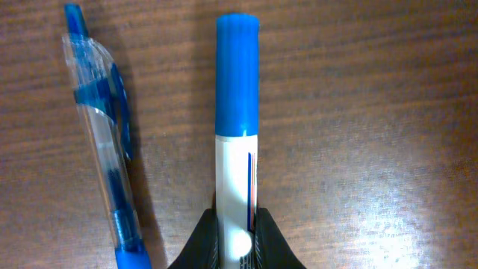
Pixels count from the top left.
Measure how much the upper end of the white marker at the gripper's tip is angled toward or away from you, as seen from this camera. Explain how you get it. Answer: Ends: upper (x=239, y=14); lower (x=235, y=268)
Axis, lower to upper (right, down, forward): (0.02, -1.00, -0.08)
Result: 8 degrees toward
